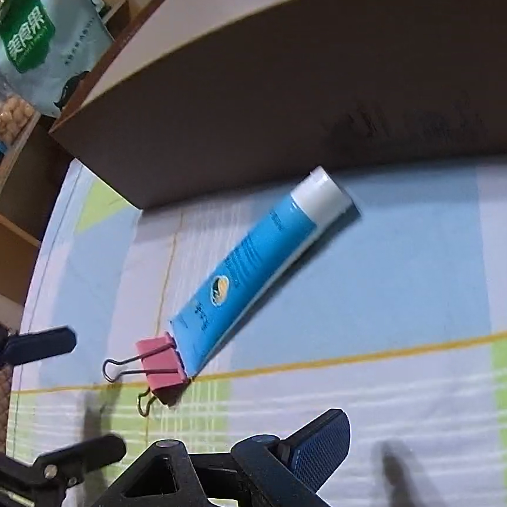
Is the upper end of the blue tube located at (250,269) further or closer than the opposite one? Closer.
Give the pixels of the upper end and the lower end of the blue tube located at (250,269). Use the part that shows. (336,183) and (171,360)
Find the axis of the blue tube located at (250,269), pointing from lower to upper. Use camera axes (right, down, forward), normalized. (0.64, -0.66, -0.39)
